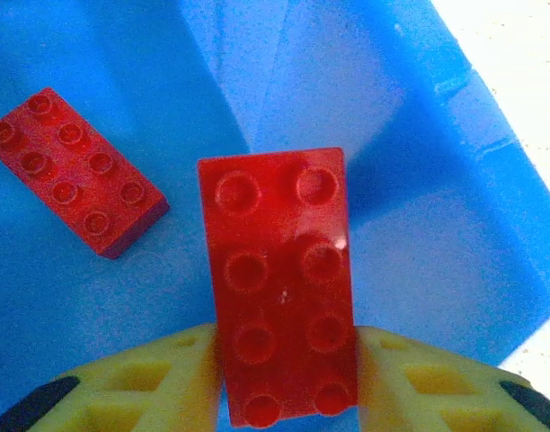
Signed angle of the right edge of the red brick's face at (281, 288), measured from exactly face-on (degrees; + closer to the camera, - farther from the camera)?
-6

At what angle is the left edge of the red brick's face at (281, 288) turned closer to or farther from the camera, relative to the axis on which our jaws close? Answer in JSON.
{"direction": "closer", "degrees": 7}

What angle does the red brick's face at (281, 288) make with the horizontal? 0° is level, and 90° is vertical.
20 degrees.

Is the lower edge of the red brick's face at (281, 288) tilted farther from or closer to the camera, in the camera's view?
Farther.

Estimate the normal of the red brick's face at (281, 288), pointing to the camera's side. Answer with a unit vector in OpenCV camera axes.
[0.08, 0.12, -0.99]

